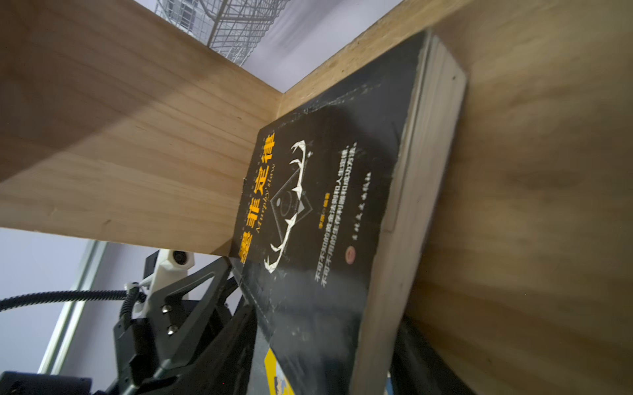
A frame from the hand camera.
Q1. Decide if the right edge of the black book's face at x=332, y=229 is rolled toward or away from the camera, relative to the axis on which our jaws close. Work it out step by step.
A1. Normal (right, down, forward): [-0.83, -0.23, -0.51]
Line between the fingertips: [1.00, 0.00, -0.01]
Result: toward

